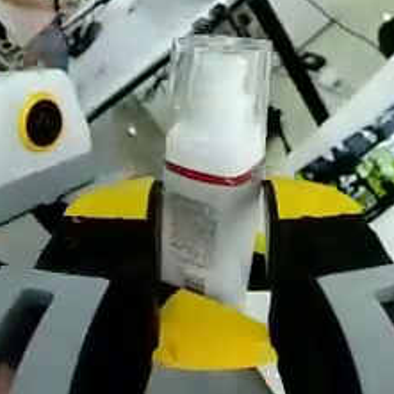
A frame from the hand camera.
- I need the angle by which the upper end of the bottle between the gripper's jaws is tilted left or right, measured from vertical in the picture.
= right by 6°
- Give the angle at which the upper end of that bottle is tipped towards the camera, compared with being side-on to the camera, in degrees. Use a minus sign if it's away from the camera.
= 21
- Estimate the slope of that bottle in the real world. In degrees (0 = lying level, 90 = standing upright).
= 47°
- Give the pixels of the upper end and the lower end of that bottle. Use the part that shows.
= 229,37 and 199,304
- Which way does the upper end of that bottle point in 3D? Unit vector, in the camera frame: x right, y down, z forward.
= x=0.09, y=-0.92, z=-0.38
